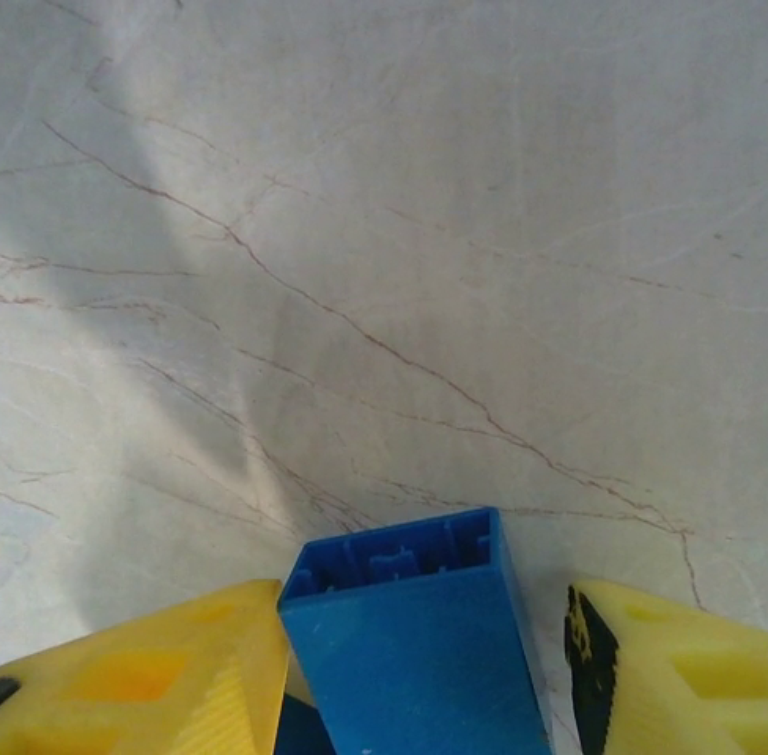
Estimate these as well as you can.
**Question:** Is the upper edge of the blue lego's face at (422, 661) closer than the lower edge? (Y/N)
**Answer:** Y

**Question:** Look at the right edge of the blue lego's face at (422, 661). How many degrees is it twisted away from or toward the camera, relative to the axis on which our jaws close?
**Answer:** 4 deg toward the camera

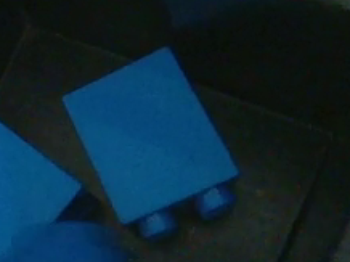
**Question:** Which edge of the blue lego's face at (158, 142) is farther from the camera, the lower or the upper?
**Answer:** the upper edge

